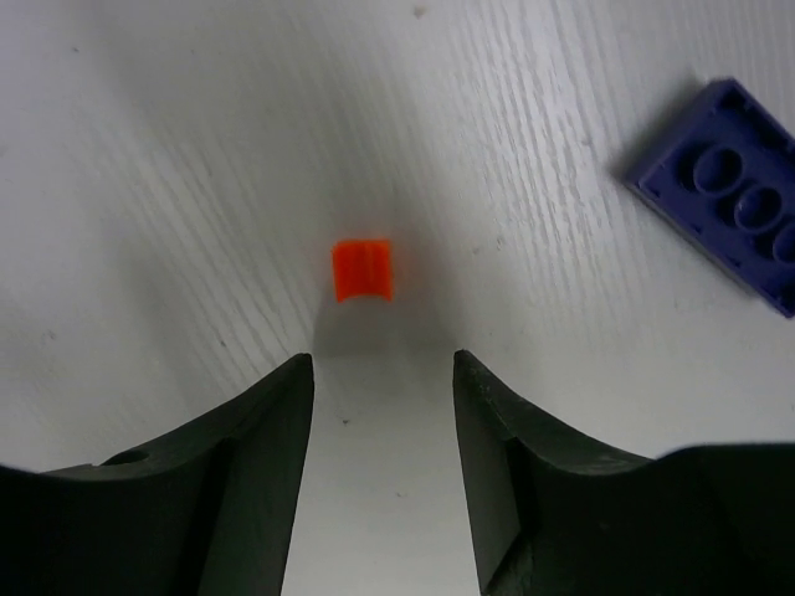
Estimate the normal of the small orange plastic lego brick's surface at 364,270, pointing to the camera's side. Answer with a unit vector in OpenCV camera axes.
(0.05, 0.26, -0.96)
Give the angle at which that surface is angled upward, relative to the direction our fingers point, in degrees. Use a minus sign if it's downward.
34
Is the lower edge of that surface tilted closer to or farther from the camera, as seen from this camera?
Farther.
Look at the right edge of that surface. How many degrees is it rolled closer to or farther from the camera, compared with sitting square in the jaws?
Farther by 3 degrees.
